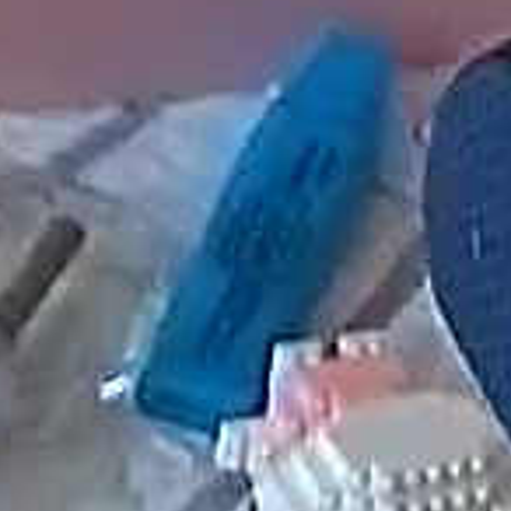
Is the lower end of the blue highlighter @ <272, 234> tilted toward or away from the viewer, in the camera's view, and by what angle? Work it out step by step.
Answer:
Ends: lower <168, 428>; upper <369, 37>
Axis, upper to lower (right, down, forward): (-0.32, 0.65, -0.69)
Result: Toward by 45°
